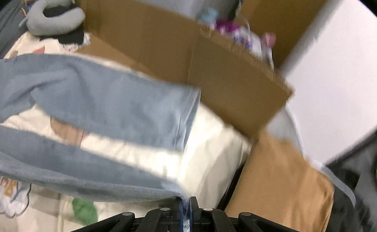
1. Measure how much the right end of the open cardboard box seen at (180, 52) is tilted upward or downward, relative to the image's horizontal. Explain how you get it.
Ends: right (277, 115); left (72, 15)
Result: 26° down
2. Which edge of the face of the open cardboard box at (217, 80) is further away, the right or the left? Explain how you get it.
Normal (right, down, forward): (-0.67, 0.50, -0.56)
Result: left
